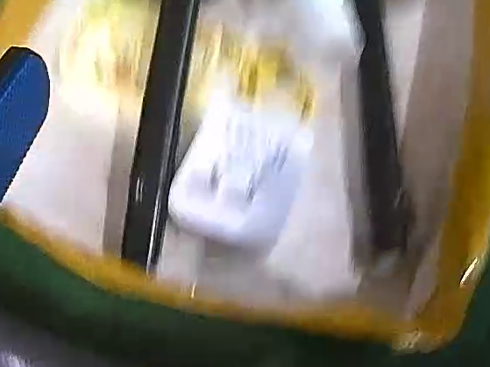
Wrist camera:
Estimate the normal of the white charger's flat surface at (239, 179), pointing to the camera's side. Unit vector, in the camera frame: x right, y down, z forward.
(0.08, -0.26, -0.96)

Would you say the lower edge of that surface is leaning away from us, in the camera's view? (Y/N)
N

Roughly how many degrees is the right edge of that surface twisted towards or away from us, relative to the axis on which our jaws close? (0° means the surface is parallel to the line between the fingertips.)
Away by 6 degrees

